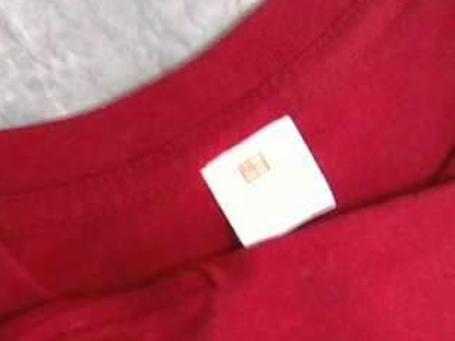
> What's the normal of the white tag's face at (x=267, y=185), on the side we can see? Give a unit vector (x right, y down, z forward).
(0.50, 0.04, -0.86)
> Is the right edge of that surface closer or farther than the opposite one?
Farther.
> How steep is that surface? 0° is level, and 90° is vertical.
4°.
